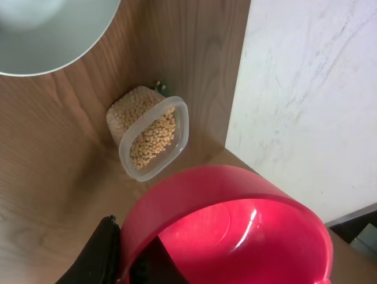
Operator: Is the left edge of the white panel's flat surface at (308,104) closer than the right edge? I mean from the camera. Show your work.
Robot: Normal (right, down, forward): (-0.70, 0.65, -0.28)
Result: no
